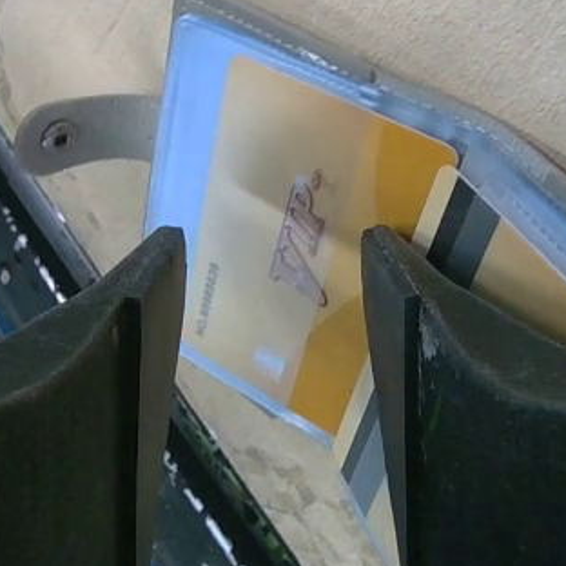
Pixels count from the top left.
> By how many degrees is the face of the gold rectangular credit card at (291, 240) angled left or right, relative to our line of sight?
Left by 36°.
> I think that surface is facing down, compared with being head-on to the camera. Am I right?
Yes.
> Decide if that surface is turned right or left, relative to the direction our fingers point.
Left.
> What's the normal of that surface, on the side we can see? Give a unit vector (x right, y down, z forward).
x=-0.55, y=0.45, z=-0.70
